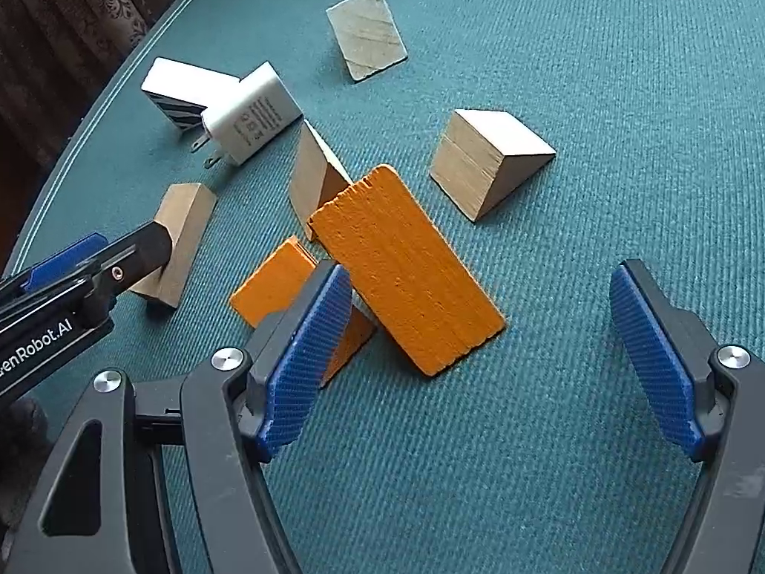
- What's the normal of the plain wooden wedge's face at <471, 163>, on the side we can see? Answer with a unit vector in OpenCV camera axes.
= x=-0.84, y=0.18, z=-0.52
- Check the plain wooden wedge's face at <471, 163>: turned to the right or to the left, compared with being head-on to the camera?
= left
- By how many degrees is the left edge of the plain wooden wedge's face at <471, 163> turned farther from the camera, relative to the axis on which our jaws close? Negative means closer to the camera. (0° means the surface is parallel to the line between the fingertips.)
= 45
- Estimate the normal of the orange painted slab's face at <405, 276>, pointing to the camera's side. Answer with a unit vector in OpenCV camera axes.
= x=0.02, y=0.19, z=-0.98
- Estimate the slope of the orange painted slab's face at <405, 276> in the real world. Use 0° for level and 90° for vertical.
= 42°
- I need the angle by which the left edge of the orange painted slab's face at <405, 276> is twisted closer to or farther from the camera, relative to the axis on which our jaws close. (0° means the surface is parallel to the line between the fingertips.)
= 14° closer
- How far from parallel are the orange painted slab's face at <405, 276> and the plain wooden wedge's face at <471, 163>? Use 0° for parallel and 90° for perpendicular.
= 58°
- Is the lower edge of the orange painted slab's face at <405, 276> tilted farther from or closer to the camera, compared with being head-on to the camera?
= farther
